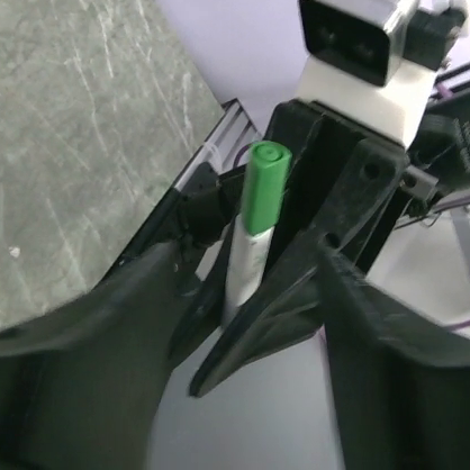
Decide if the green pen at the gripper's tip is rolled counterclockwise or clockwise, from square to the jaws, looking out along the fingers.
CW

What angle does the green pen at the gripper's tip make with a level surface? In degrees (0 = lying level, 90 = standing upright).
42 deg

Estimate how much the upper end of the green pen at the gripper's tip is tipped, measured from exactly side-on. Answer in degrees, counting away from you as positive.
-53

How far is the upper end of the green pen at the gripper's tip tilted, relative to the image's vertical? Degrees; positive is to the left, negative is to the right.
-14

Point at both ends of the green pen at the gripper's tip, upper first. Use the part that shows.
275,142 and 230,325

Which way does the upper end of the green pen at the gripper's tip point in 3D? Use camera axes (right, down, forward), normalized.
(0.12, -0.63, -0.77)

